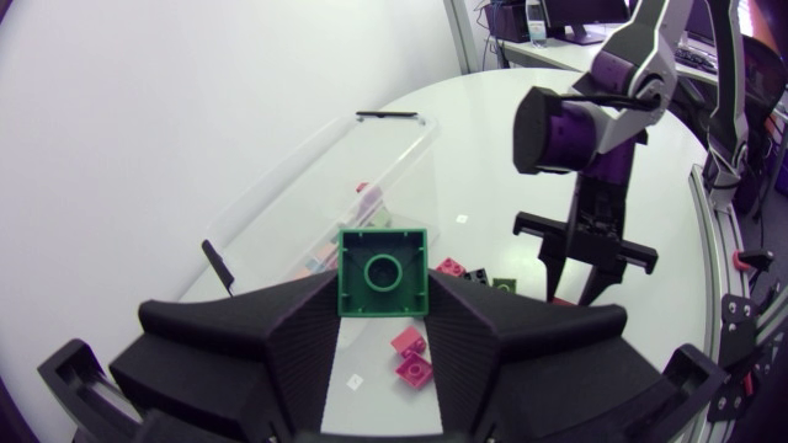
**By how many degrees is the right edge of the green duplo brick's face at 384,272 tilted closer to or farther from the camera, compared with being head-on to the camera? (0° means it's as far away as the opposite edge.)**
2 deg farther from the camera

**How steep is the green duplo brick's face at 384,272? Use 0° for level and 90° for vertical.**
43 deg

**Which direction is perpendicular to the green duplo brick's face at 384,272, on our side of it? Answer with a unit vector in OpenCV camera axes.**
x=0.06, y=-0.12, z=-0.99

